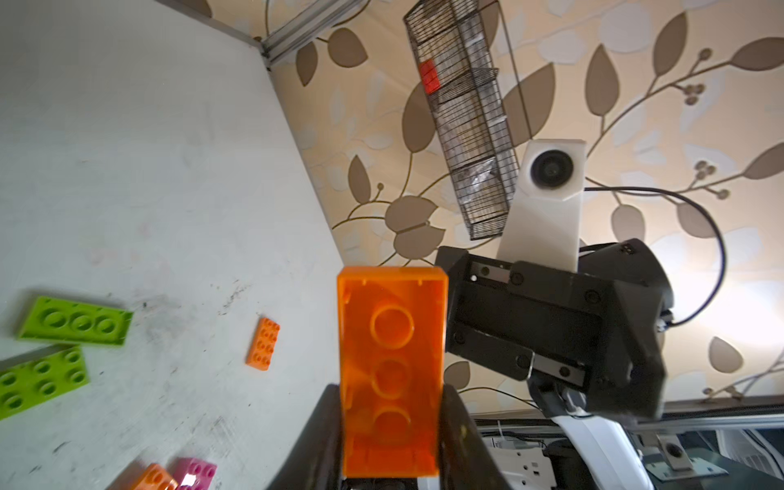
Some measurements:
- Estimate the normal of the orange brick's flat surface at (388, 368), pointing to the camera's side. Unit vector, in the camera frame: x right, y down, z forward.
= (0.03, 0.14, -0.99)
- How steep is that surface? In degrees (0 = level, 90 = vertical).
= 69°.
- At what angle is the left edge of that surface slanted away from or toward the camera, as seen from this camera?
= Toward by 1°.
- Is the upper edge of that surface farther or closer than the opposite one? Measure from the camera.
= Closer.
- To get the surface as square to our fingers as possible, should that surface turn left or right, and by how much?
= Turn it left by 1°.
